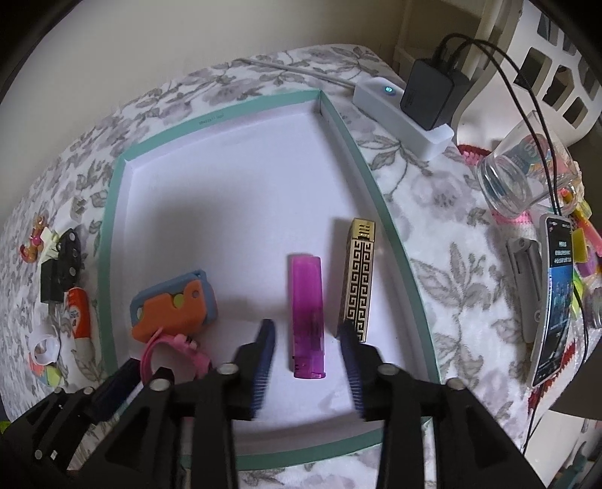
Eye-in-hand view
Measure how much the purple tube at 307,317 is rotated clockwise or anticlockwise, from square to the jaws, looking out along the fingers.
anticlockwise by 3 degrees

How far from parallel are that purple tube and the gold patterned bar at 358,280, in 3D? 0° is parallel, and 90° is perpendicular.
10 degrees

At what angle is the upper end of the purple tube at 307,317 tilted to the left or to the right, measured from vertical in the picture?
to the left by 3 degrees

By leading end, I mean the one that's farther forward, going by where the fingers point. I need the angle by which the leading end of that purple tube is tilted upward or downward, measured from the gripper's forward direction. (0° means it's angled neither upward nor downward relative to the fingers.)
upward by 59 degrees

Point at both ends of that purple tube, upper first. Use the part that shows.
304,255 and 310,378

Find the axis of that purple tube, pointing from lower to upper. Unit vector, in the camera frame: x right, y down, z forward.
[-0.04, -0.93, 0.36]

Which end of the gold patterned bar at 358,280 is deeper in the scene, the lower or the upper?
the upper end

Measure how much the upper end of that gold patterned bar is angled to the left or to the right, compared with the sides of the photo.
to the right by 4 degrees

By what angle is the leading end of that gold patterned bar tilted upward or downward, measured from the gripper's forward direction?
upward by 59 degrees

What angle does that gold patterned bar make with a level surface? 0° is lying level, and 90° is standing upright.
0 degrees

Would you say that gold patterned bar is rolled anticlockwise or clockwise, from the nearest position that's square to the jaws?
clockwise

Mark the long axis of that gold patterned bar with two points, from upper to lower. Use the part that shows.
361,218 and 352,341

